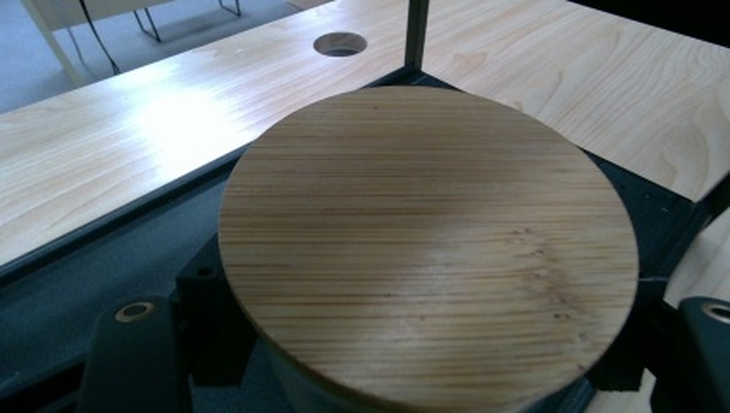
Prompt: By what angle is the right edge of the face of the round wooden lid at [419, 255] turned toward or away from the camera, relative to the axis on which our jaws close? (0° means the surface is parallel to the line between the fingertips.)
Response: Away by 1°.

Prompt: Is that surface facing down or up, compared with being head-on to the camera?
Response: Up.

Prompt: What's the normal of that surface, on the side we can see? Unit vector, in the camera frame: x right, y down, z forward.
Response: x=0.02, y=-0.64, z=-0.77

